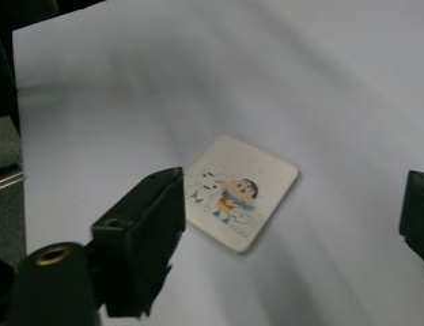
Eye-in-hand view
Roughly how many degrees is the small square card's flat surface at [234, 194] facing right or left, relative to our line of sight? left by 14 degrees
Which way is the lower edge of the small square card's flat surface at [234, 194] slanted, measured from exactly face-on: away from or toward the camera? toward
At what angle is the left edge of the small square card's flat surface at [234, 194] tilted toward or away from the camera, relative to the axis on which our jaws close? away by 8 degrees
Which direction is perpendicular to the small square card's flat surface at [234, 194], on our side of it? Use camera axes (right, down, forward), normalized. (-0.27, -0.58, -0.77)
